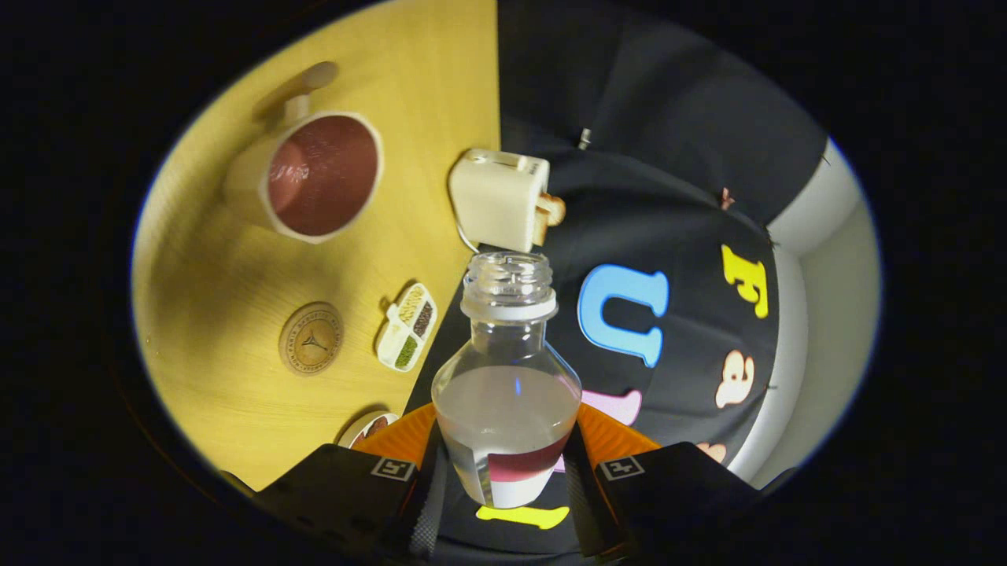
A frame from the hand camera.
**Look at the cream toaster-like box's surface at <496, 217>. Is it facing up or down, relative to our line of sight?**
down

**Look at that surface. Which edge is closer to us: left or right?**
right

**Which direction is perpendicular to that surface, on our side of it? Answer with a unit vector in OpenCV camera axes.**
[-0.33, 0.84, -0.44]

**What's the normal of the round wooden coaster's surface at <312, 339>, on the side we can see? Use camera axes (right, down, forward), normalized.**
[0.97, 0.17, -0.15]

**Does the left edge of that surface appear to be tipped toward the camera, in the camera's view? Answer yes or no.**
yes

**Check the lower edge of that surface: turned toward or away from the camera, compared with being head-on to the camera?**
away

